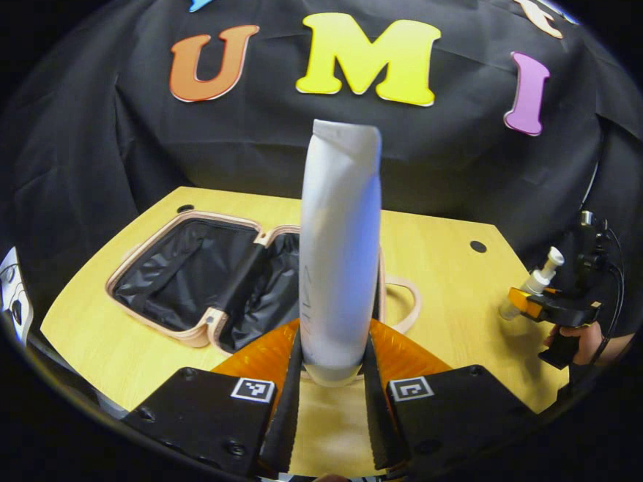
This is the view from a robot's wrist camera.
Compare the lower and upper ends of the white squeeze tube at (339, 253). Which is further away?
lower
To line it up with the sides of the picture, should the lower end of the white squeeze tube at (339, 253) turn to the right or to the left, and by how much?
turn it 4 degrees right
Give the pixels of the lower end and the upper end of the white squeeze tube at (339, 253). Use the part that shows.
(328, 386) and (349, 120)
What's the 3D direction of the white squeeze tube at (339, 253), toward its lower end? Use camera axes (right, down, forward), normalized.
(-0.04, 0.95, 0.30)
